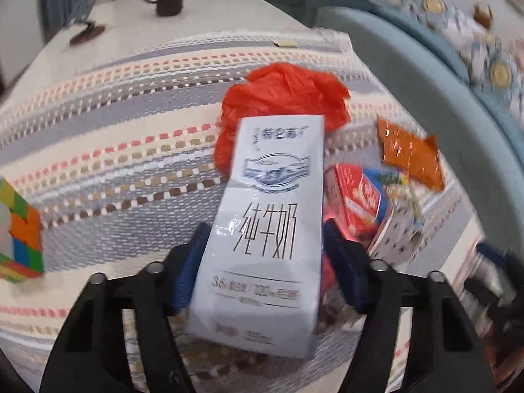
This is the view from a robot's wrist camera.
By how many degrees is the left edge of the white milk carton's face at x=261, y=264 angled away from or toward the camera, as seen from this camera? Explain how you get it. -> Normal (right, down, forward): x=-0.11, y=-0.57, z=-0.82
Result: Away by 7°
